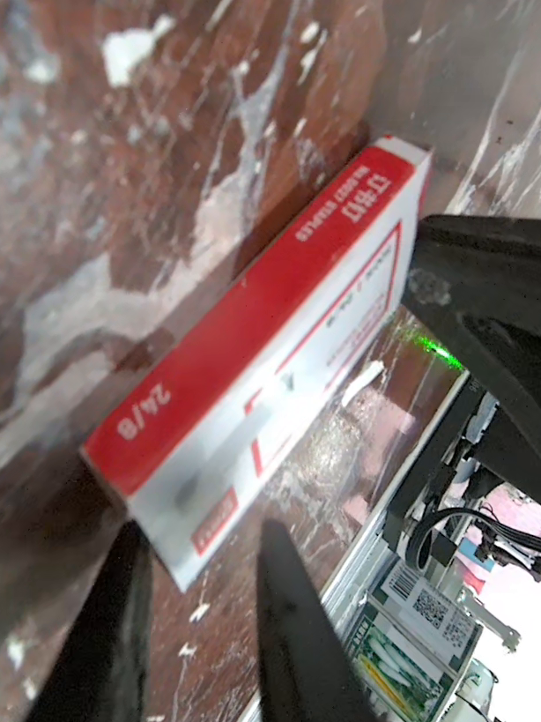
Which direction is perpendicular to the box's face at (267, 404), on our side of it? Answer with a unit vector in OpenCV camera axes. [0.76, 0.51, -0.41]
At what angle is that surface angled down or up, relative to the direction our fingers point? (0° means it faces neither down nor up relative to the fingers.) 7° down
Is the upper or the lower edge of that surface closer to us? the upper edge
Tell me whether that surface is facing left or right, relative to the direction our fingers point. right
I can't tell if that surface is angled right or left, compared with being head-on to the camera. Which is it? right
